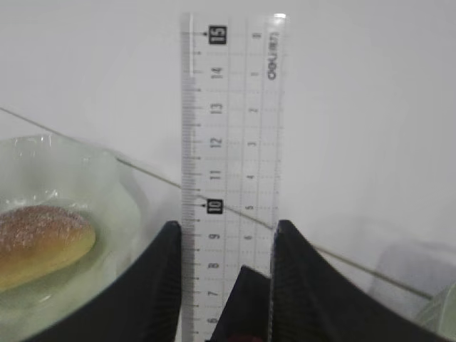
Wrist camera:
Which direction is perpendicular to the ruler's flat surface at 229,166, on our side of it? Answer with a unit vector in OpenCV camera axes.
(0.09, 0.29, -0.95)

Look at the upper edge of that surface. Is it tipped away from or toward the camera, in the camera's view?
toward the camera

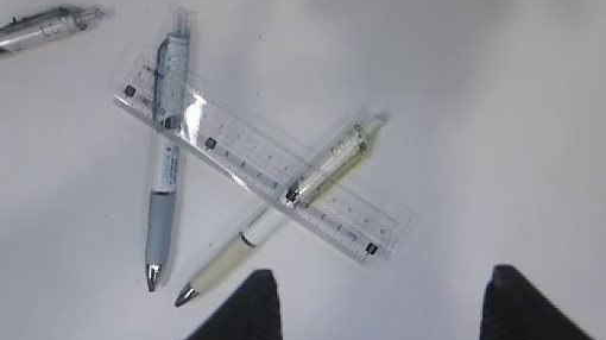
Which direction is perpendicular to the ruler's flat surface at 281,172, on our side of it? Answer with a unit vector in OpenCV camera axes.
(-0.22, 0.10, -0.97)

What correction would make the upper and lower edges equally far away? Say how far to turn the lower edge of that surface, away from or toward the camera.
turn it 6 degrees toward the camera

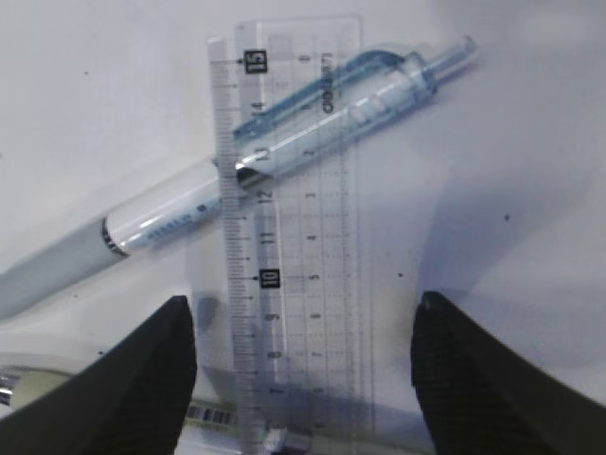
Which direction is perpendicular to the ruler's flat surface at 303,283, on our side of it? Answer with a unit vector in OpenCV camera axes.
(-0.04, 0.25, -0.97)

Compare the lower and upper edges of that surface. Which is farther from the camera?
the lower edge

